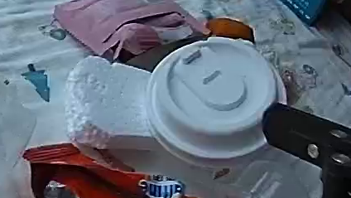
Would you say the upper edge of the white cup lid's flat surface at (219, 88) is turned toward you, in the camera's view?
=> no
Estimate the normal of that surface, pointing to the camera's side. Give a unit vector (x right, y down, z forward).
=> (-0.01, -0.64, -0.76)
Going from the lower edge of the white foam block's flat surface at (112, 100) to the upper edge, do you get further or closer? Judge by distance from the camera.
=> further
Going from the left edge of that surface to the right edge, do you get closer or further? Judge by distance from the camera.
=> further
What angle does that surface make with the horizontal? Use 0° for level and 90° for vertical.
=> 3°
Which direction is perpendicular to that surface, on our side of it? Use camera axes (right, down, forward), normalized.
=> (0.49, -0.64, -0.60)
